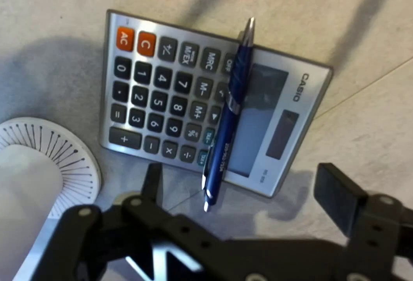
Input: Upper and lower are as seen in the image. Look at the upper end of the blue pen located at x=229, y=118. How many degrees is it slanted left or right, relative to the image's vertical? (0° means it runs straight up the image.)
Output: 14° right
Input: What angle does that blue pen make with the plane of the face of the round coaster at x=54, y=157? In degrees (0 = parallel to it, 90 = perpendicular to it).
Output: 1°
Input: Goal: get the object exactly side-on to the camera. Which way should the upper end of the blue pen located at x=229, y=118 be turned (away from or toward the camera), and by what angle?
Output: turn it 24° away from the camera
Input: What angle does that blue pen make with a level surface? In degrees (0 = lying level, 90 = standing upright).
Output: 1°
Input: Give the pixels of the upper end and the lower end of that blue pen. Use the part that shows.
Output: x=255, y=18 and x=205, y=210
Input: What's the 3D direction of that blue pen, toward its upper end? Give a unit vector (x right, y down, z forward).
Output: x=0.19, y=-0.87, z=-0.45
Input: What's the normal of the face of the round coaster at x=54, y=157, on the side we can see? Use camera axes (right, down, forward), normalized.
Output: x=-0.03, y=0.47, z=-0.88
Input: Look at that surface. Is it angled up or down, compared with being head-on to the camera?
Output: down
